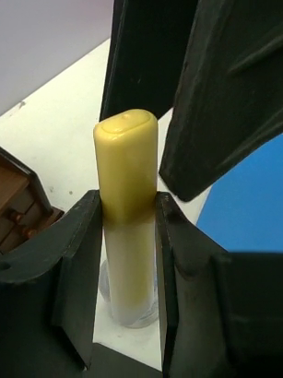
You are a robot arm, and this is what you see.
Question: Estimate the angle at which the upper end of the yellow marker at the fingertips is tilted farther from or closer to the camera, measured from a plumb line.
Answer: Farther by 10°.

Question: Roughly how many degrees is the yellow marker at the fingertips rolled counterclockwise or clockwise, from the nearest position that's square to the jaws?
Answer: 0°.

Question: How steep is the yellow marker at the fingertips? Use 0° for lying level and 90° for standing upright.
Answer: 76°.

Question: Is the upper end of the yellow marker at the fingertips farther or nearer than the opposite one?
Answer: Nearer.

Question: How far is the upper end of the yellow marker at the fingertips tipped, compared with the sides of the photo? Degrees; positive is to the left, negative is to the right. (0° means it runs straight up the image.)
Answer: 3

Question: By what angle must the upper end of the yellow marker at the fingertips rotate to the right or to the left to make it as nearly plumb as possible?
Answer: Turn it left by 10°.

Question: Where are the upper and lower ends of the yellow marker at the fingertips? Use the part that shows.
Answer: (124, 109) and (133, 327)

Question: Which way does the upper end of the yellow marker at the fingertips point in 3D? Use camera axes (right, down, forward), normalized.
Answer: [-0.01, -0.76, -0.65]

